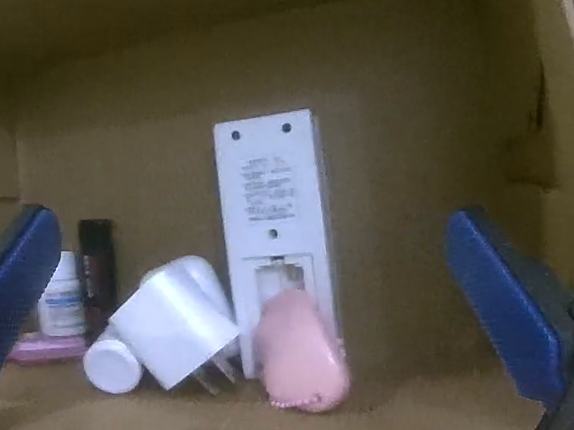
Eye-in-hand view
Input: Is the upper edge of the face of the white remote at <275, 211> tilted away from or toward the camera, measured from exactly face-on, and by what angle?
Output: 6 degrees toward
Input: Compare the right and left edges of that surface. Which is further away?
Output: left
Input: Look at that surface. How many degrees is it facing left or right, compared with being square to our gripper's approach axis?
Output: 20 degrees left
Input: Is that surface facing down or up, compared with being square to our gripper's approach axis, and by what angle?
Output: 25 degrees up
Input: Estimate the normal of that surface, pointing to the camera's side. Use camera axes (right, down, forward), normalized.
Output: (-0.24, 0.11, -0.96)
